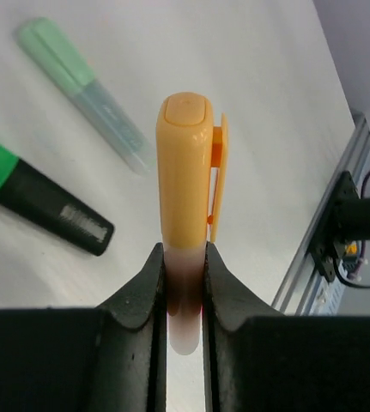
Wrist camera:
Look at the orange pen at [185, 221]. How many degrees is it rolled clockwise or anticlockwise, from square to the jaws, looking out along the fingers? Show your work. Ends: upper [189, 93]; lower [182, 354]
Axis, lower to upper (right, down, forward): (0.02, -0.78, -0.62)
Fingers: (0.01, -0.77, 0.64)
Result: Clockwise by 2 degrees.
